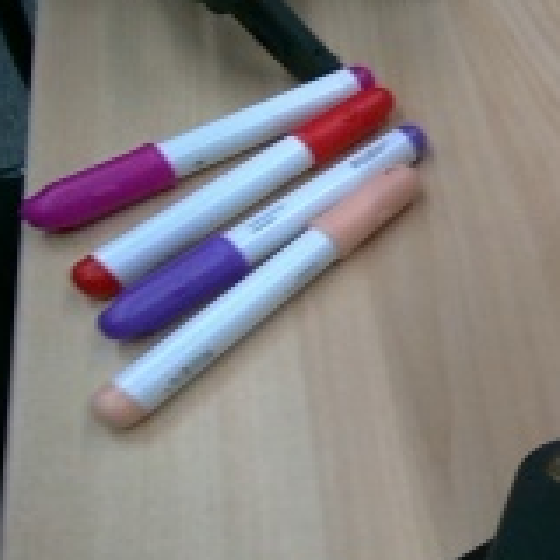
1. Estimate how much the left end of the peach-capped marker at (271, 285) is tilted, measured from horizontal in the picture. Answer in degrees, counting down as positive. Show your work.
Ends: left (103, 420); right (413, 171)
Result: 39
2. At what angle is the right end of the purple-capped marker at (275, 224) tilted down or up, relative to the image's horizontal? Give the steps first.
Ends: right (419, 127); left (109, 337)
Result: up by 34 degrees
